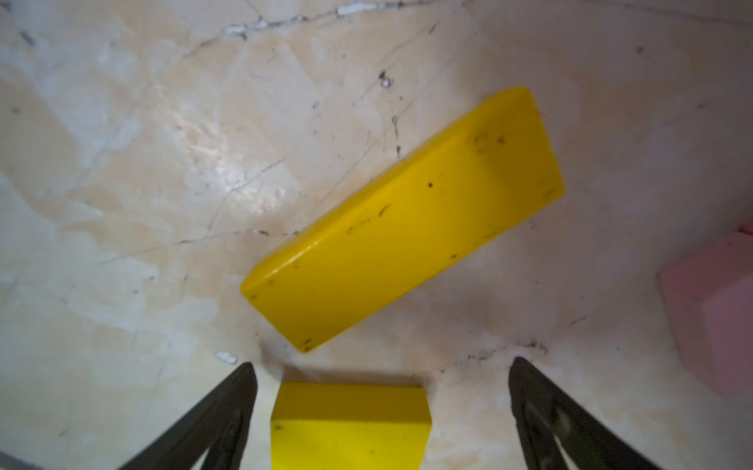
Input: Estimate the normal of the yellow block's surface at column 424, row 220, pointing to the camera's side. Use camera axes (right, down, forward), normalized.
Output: [0.09, 0.41, -0.91]
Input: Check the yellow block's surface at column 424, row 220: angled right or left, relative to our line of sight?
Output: right
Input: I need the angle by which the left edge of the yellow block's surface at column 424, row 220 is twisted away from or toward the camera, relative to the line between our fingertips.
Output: toward by 6 deg
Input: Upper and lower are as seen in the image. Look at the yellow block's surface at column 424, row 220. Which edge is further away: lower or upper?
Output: lower
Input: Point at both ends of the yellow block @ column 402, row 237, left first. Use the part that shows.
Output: column 261, row 328 and column 557, row 137
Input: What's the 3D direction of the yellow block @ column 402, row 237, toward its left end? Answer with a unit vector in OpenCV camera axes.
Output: [-0.84, 0.52, 0.15]
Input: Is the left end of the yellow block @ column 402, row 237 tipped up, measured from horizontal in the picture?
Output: no
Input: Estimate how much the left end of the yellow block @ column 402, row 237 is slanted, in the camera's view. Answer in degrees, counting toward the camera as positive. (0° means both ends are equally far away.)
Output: -6
